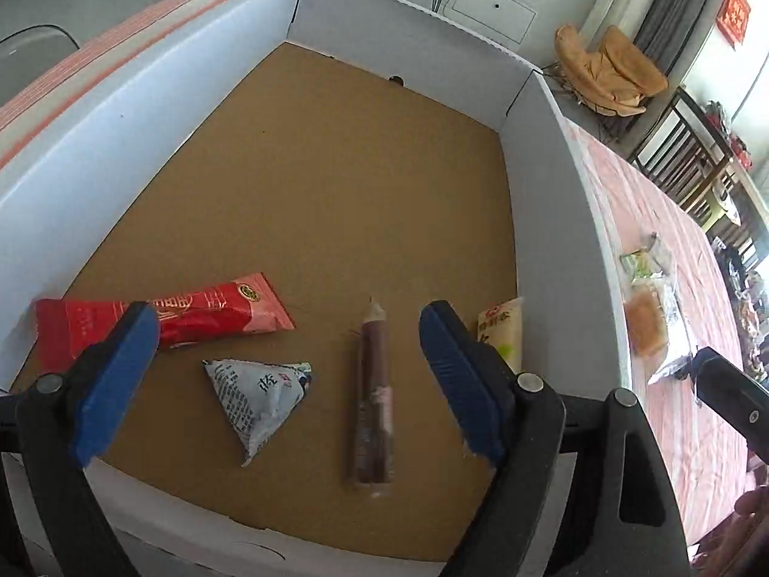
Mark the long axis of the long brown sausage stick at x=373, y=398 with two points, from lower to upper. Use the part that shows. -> x=370, y=495 and x=371, y=300
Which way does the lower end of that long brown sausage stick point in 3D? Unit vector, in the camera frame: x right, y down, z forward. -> (0.07, 0.90, -0.43)
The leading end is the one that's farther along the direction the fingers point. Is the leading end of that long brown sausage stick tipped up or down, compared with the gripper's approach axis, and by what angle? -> Up by 36 degrees
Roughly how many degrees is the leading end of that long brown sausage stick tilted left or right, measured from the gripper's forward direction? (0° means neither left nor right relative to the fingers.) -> Right by 5 degrees
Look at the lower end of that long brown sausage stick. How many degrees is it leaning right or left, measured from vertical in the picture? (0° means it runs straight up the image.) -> 0 degrees
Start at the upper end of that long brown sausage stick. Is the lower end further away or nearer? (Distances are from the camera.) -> Nearer
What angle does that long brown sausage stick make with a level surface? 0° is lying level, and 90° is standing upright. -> 2 degrees
